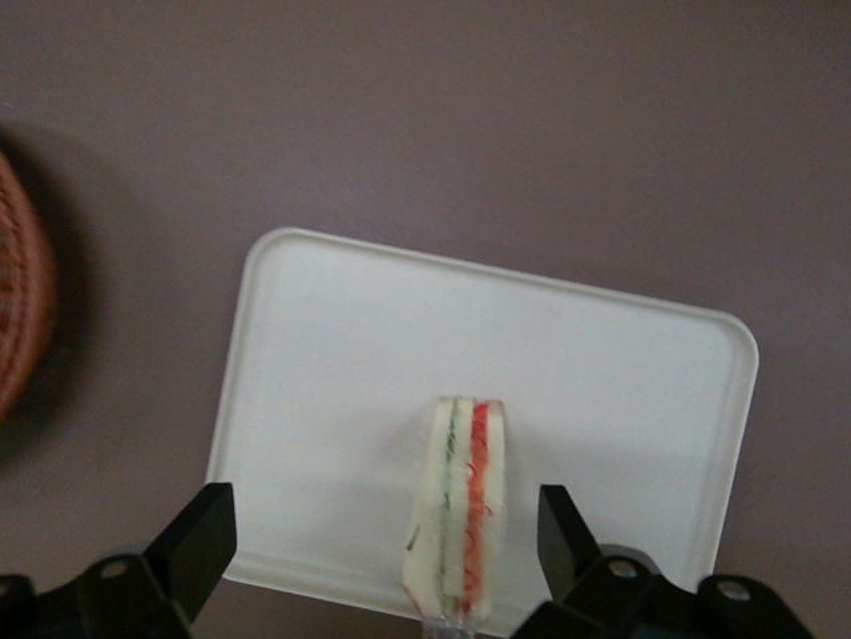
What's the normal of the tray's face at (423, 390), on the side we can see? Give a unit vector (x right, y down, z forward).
[-0.03, 0.00, -1.00]
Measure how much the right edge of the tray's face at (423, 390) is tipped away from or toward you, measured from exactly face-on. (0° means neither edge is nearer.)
Toward by 2°
